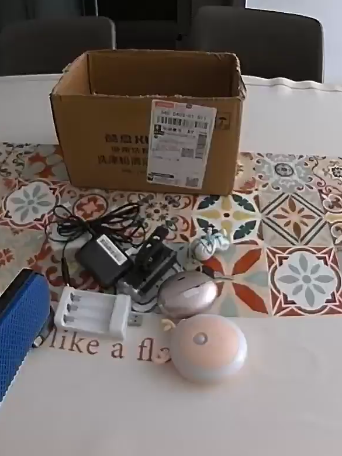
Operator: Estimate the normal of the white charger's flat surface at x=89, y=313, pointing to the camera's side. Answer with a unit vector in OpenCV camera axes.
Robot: x=0.03, y=-0.61, z=-0.79
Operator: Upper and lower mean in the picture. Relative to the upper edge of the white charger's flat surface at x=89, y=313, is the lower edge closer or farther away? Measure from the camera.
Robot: closer
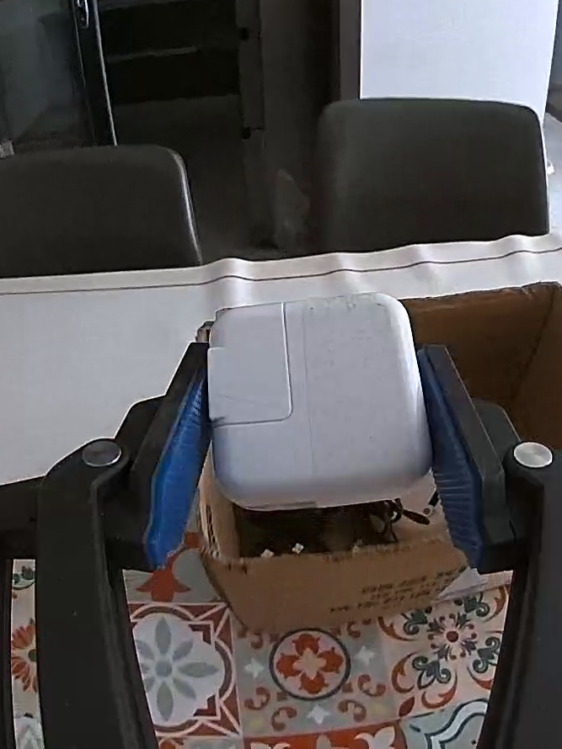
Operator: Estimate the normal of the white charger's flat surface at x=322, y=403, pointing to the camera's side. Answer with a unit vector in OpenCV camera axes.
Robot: x=-0.13, y=-0.30, z=-0.94
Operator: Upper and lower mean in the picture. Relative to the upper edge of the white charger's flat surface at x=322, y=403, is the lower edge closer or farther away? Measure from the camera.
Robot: closer
